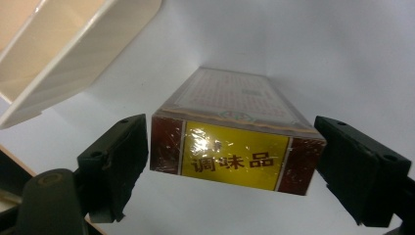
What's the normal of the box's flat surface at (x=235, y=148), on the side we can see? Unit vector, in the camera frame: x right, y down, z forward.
[-0.08, 0.31, -0.95]
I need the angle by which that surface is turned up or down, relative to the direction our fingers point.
0 degrees
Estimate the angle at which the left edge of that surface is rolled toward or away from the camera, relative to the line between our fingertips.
away from the camera by 5 degrees
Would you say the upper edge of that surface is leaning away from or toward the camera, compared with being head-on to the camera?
toward the camera
